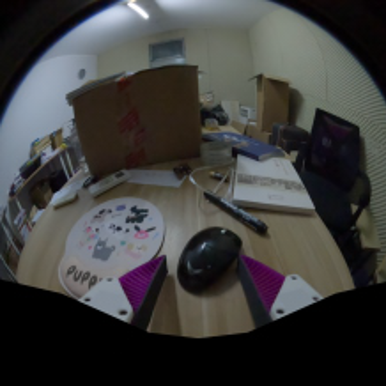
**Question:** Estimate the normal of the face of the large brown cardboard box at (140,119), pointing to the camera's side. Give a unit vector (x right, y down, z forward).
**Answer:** [0.15, 0.56, -0.82]

